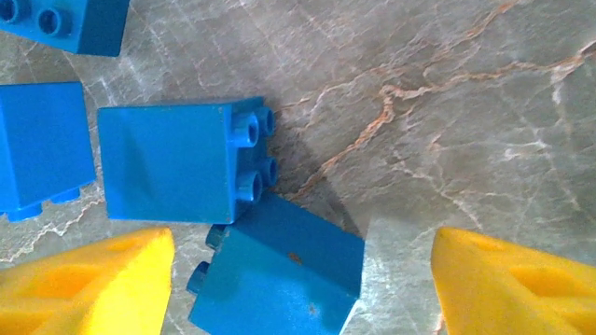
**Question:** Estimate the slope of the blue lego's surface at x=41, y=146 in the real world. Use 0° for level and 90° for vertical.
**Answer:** 90 degrees

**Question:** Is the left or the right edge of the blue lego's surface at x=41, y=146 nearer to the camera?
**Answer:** The left edge

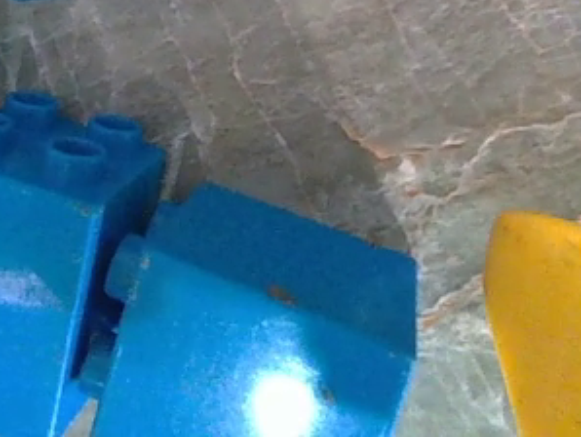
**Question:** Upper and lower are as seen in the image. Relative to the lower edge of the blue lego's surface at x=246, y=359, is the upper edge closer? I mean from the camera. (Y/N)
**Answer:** Y

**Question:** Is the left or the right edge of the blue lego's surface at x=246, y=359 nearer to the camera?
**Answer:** The right edge

